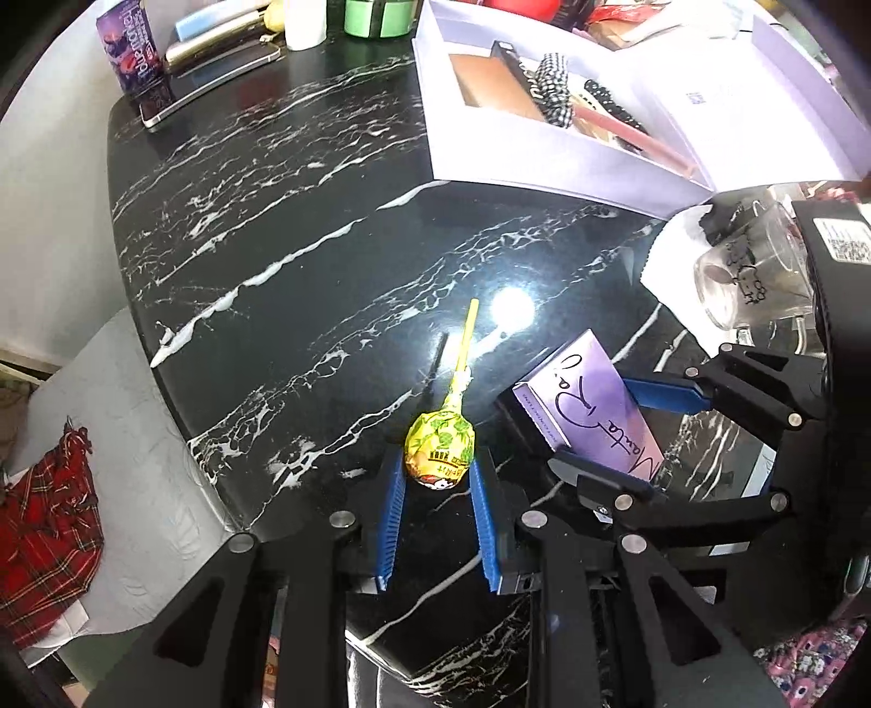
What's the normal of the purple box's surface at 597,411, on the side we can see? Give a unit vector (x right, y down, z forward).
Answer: x=0.19, y=-0.28, z=-0.94
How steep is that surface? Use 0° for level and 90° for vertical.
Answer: 4°.
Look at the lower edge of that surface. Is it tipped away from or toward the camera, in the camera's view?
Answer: Toward the camera.
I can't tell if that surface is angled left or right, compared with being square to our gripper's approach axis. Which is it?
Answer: Right.
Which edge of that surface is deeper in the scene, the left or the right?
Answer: The right edge.
